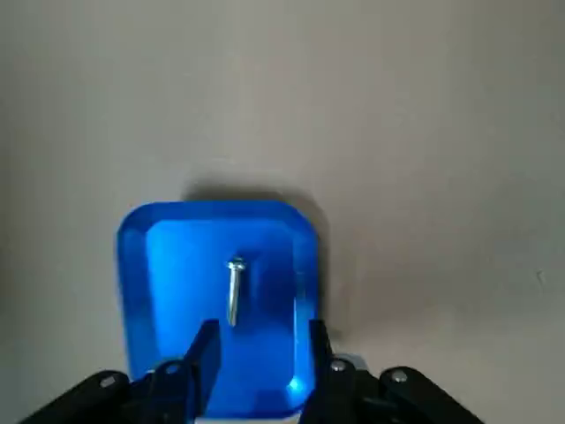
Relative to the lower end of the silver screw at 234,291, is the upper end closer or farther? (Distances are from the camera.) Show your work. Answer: Ends: upper 237,257; lower 231,326
Axis, lower to upper (right, down, forward): (0.11, -0.98, -0.18)
Result: Closer
